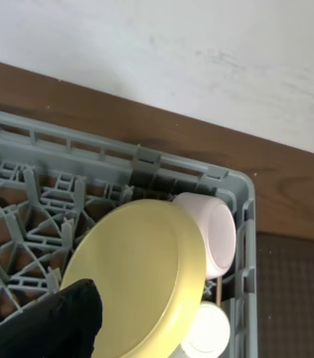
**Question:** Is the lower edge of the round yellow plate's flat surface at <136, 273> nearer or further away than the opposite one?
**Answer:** Nearer

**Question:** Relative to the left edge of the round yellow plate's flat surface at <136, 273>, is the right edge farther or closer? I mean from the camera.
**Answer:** Closer

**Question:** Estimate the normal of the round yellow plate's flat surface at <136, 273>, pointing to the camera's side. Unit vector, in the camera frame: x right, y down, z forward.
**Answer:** x=-0.62, y=-0.47, z=-0.63

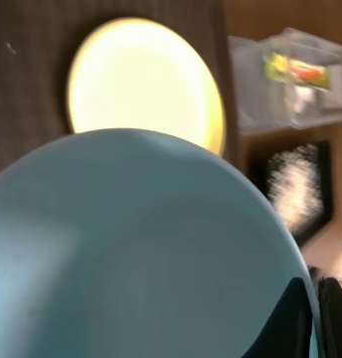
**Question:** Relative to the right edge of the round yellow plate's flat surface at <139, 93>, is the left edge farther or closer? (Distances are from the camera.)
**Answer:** Closer

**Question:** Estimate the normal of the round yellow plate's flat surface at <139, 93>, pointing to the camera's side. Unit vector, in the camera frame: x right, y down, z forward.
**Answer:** x=0.66, y=0.05, z=-0.75

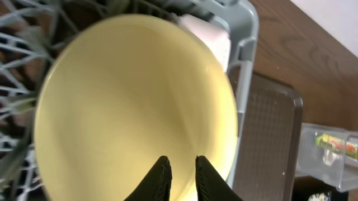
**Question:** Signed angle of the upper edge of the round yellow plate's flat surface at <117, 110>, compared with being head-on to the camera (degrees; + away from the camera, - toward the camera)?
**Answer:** 3

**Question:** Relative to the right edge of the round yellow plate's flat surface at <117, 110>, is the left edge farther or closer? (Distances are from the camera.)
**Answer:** Farther

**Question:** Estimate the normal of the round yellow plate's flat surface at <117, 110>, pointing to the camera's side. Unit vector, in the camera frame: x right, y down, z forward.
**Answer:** x=-0.31, y=-0.09, z=-0.95

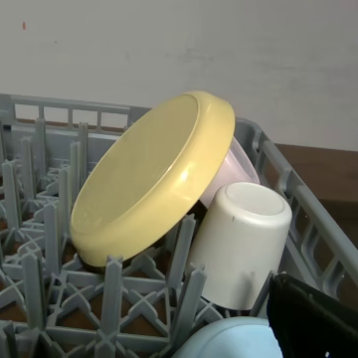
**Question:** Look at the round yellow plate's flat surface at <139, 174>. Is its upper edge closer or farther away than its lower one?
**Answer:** Farther away

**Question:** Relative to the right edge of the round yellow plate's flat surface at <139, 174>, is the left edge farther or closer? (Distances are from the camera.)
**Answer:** Farther

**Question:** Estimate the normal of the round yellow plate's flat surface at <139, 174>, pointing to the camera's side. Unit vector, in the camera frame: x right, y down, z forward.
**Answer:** x=-0.65, y=-0.60, z=-0.46

